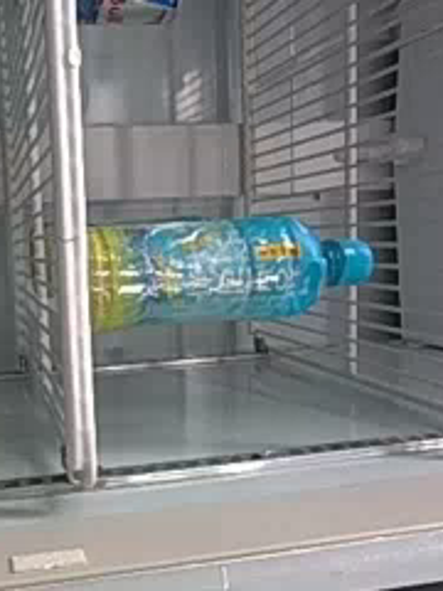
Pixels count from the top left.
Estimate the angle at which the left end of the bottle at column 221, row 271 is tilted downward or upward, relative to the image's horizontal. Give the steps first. Ends: left column 89, row 277; right column 373, row 264
Result: Downward by 3 deg
